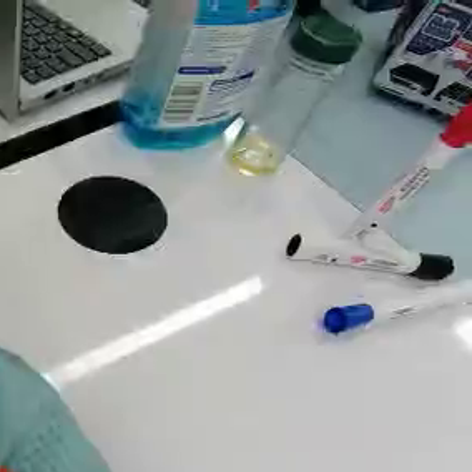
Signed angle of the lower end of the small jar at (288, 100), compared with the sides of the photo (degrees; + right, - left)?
-31

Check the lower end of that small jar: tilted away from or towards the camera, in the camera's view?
Away.

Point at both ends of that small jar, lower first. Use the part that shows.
(244, 172) and (337, 16)

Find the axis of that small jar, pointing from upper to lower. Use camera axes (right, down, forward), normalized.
x=-0.39, y=0.65, z=0.66

